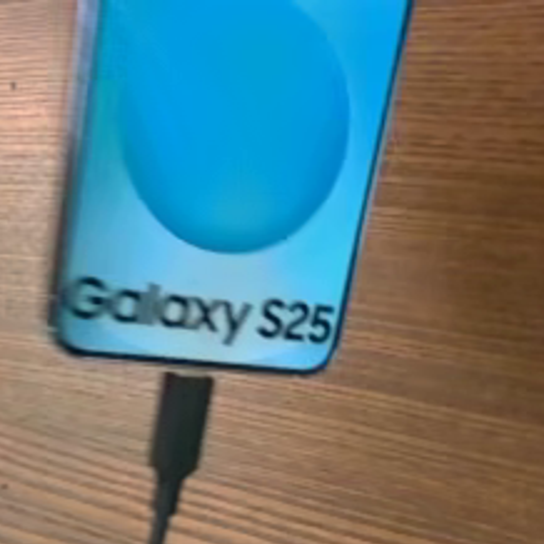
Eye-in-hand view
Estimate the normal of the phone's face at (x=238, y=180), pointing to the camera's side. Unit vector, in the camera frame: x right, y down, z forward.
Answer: (0.26, 0.10, -0.96)
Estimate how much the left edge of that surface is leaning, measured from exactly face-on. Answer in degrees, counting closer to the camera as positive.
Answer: 13
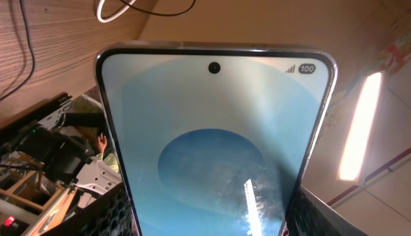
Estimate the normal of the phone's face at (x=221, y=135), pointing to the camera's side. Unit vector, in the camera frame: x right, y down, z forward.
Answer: (-0.04, 0.43, -0.90)
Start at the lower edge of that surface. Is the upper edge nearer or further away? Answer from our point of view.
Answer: Nearer
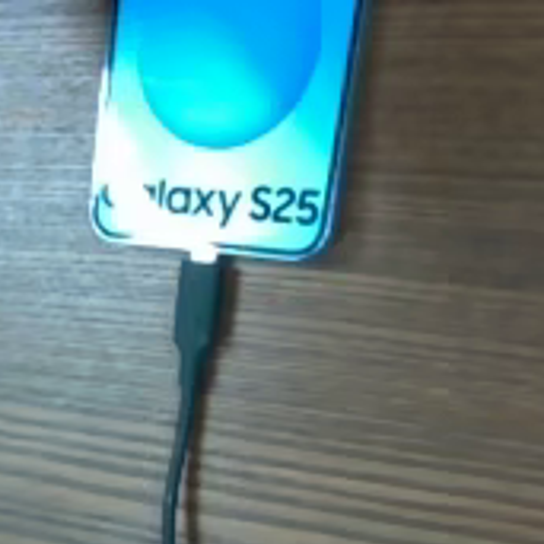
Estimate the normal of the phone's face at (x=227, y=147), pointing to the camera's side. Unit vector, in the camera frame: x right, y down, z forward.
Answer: (-0.33, -0.09, -0.94)
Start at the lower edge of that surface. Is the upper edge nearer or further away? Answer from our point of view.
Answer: Further away
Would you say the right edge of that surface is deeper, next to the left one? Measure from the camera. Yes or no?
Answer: No
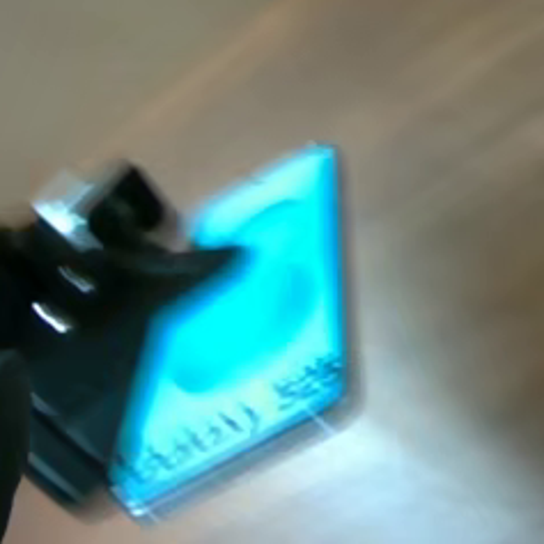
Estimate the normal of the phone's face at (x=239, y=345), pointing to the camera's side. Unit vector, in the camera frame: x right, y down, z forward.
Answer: (-0.59, -0.66, -0.47)
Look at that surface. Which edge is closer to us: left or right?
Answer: Right
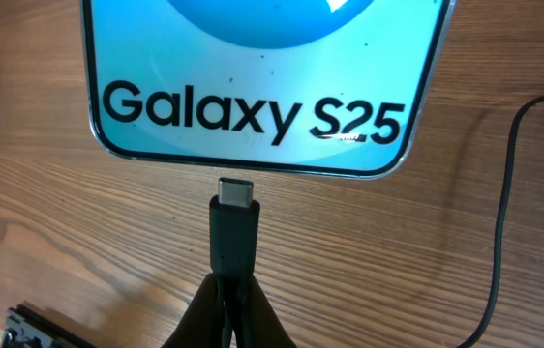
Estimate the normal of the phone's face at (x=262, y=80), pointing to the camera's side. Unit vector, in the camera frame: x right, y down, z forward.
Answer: (0.07, 0.31, -0.95)
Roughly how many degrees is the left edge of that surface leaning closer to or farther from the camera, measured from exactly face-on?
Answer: 3° closer
